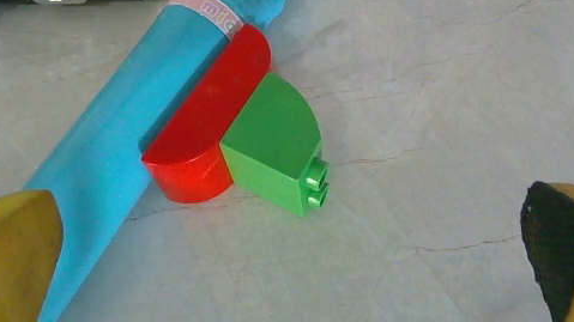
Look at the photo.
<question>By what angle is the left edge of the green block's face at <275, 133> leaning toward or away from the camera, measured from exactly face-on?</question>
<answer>away from the camera by 5 deg</answer>
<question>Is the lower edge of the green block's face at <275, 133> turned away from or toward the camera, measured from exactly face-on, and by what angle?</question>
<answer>toward the camera by 28 deg</answer>
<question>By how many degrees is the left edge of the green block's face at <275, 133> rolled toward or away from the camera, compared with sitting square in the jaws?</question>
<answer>away from the camera by 3 deg</answer>
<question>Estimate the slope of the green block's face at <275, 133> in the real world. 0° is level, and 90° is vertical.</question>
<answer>1 deg</answer>
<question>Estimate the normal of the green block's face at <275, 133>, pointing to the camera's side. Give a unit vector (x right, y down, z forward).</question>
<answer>[-0.06, -0.42, -0.91]</answer>
